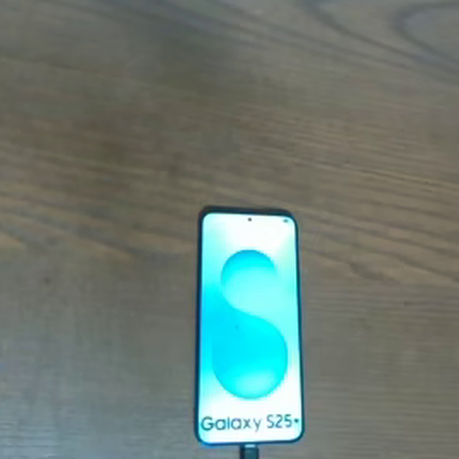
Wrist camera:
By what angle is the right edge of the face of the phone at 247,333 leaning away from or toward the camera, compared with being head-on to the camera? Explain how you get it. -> Normal (right, down, forward): (0.21, -0.20, -0.96)
Result: 14° away from the camera.
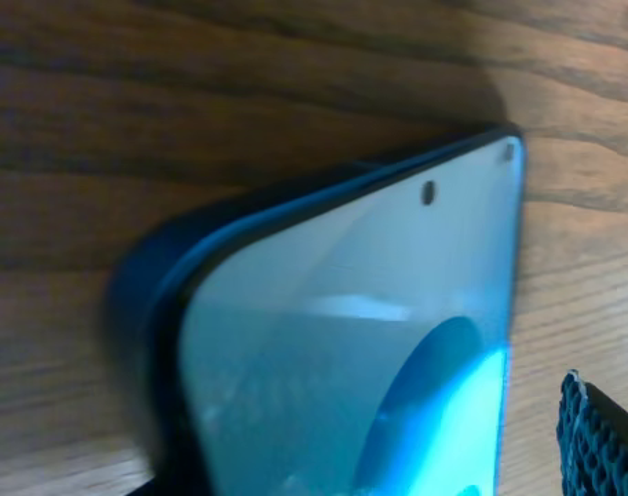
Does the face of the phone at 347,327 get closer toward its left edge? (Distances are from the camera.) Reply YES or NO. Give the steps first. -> Normal (right, down, forward): (0.36, 0.27, -0.89)
Result: YES
